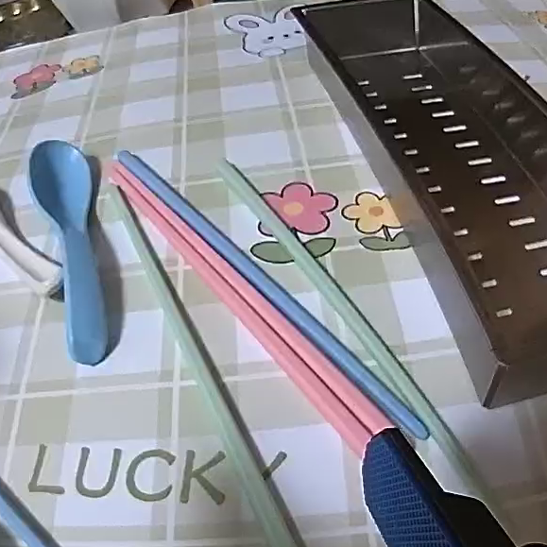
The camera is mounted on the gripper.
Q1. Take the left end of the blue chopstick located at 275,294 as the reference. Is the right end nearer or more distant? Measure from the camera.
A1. nearer

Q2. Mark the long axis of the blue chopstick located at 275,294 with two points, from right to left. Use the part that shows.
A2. 426,440 and 118,152

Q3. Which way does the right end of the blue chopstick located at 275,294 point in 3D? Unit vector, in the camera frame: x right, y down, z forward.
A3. x=0.61, y=0.55, z=-0.57

